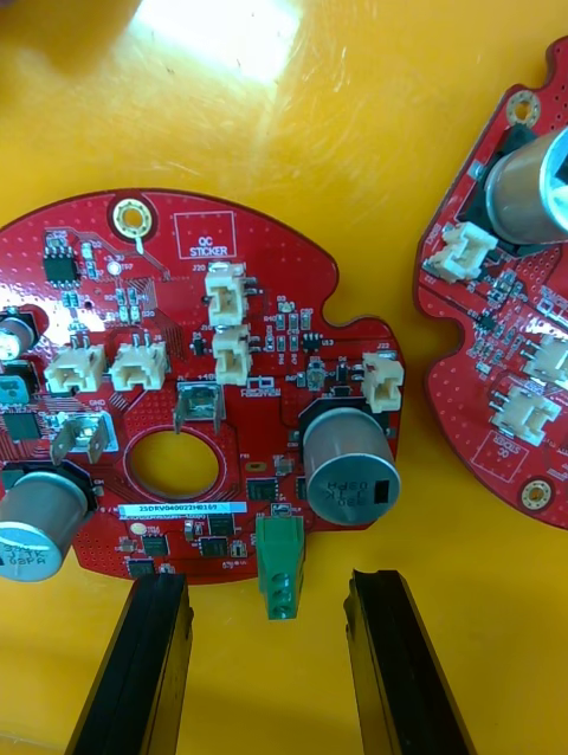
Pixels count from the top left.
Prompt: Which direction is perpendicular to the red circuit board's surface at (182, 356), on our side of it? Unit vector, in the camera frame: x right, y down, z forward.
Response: x=0.03, y=0.50, z=-0.87

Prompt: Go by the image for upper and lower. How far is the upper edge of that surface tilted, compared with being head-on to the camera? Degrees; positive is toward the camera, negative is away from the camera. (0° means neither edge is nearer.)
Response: 28

